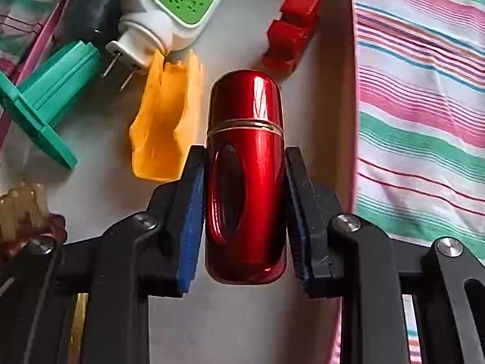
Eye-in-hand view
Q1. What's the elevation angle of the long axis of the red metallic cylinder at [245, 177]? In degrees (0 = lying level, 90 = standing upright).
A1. 7 degrees

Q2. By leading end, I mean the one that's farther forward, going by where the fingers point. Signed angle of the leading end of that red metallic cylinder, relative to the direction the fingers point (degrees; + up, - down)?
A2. 48

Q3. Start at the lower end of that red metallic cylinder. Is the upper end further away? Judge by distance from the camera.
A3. yep

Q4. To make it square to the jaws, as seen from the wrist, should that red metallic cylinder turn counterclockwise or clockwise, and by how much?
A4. turn it clockwise by 1 degree

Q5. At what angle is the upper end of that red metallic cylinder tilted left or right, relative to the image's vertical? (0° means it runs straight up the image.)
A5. left by 1 degree

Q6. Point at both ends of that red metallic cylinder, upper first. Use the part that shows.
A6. [243, 70] and [247, 284]

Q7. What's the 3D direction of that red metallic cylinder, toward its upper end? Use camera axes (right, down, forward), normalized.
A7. x=-0.01, y=-0.99, z=0.13

